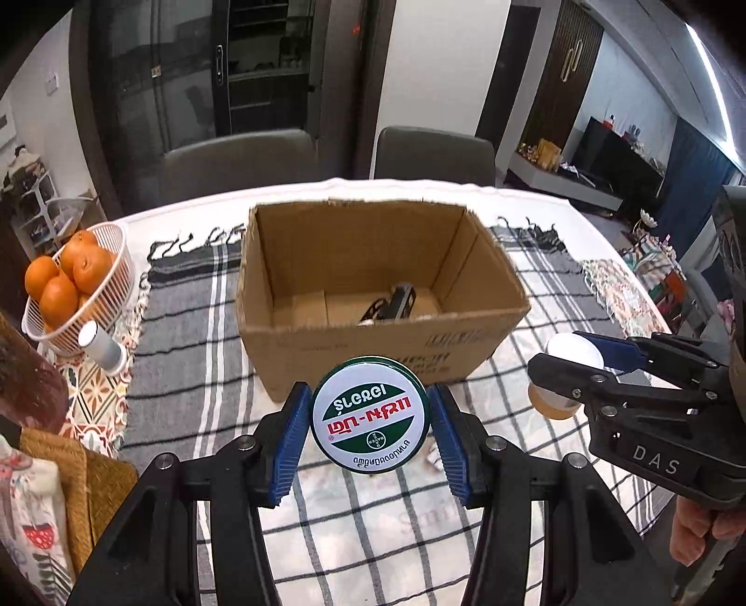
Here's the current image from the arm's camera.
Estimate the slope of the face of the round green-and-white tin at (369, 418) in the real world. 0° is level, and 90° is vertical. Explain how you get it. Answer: Normal (right, down, forward): [-0.06, -0.22, -0.97]
Up: [0.13, -0.62, -0.77]
Result: 28°
